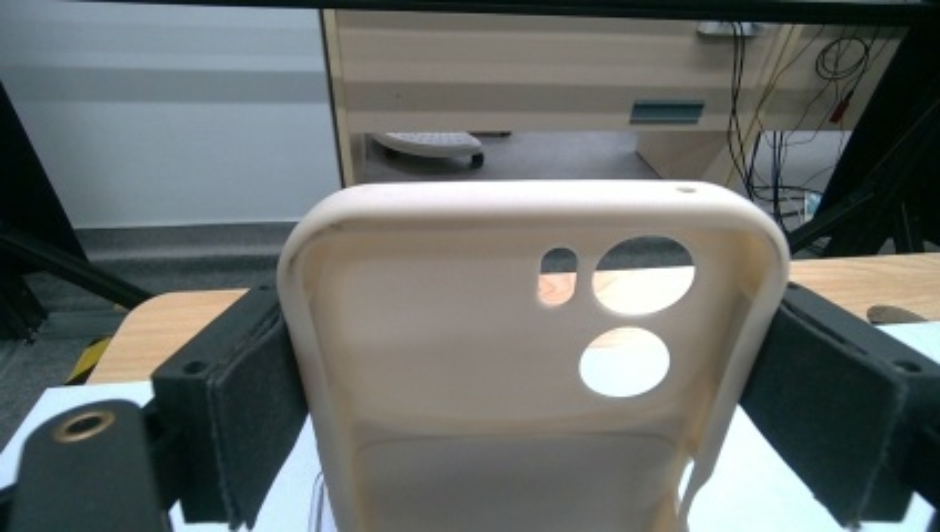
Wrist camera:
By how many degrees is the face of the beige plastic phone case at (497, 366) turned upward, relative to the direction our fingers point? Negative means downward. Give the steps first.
Normal (right, down, forward): x=0.06, y=0.41, z=-0.91
Fingers: x=0.01, y=-0.32, z=0.95
Result: -5
